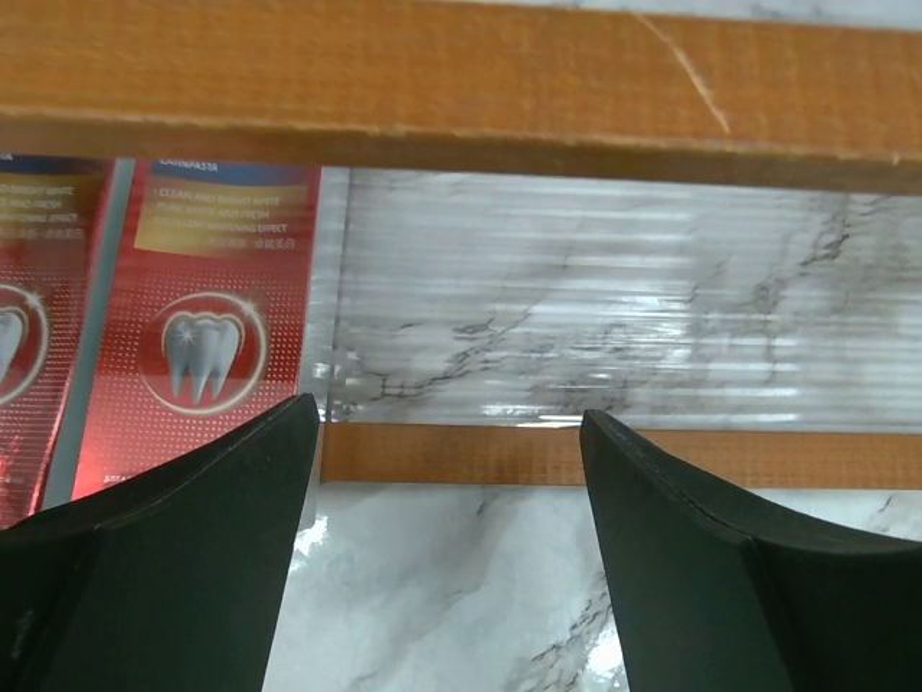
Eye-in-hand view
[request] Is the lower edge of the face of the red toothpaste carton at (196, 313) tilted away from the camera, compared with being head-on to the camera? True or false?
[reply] false
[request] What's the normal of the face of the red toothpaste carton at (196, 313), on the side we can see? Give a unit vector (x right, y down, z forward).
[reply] x=0.06, y=-0.22, z=-0.97
